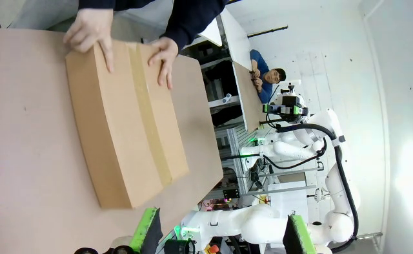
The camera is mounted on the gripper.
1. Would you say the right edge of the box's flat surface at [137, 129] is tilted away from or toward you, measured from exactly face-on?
away
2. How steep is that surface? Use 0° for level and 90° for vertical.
3 deg
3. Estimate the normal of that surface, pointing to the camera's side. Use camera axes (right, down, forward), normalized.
x=0.88, y=-0.16, z=-0.44
